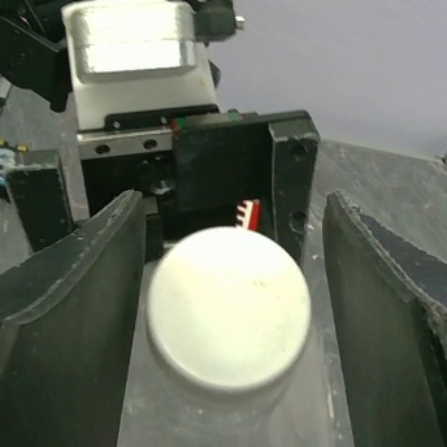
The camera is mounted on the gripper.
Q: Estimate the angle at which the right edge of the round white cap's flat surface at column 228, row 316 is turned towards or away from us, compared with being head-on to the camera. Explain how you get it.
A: Normal (right, down, forward): [0.08, -0.45, -0.89]
Result: 5° away
